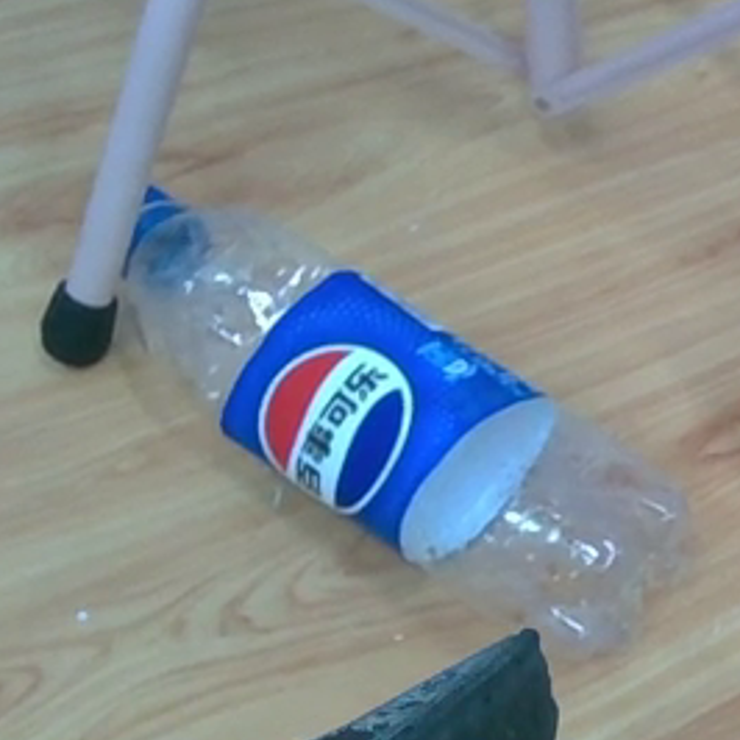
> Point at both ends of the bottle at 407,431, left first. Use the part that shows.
118,225 and 651,606
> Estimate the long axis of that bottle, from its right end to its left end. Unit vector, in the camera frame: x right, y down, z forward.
(-0.65, -0.48, 0.59)
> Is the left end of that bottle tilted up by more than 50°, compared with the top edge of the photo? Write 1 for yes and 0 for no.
0
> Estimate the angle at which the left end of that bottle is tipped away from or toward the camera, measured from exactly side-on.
35° away
